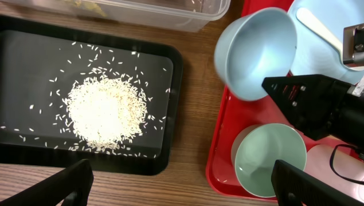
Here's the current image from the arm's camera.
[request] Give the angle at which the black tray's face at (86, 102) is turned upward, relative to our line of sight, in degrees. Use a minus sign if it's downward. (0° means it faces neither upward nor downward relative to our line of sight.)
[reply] -6
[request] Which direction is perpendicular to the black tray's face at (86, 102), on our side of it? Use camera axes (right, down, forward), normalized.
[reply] [0.13, 0.10, -0.99]
